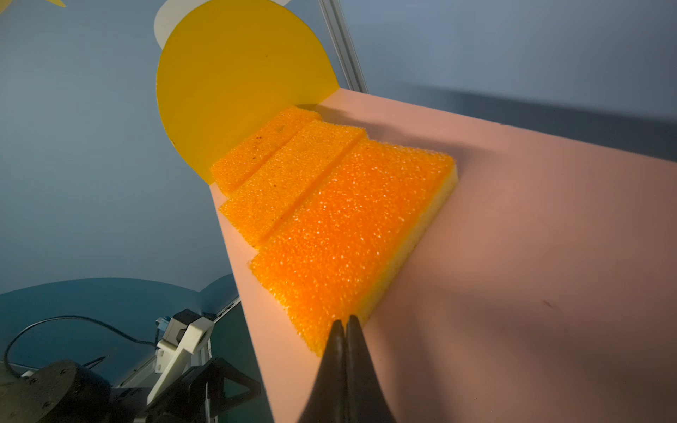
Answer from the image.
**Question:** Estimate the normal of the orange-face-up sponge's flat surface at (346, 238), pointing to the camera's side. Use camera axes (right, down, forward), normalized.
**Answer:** x=-0.39, y=-0.60, z=-0.69

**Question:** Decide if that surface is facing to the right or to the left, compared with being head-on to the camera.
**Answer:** left

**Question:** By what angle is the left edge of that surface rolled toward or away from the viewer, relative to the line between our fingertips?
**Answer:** 23° away

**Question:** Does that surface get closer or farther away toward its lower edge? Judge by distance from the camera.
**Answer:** closer

